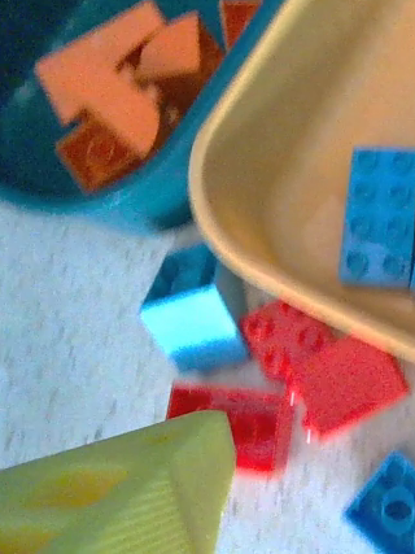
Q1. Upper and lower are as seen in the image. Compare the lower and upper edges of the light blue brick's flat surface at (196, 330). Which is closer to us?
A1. upper

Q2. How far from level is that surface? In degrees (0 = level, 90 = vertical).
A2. 45 degrees

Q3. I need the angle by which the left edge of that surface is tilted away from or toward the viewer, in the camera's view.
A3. away by 12 degrees

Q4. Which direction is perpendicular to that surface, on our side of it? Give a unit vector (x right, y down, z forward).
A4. [-0.16, 0.52, -0.84]

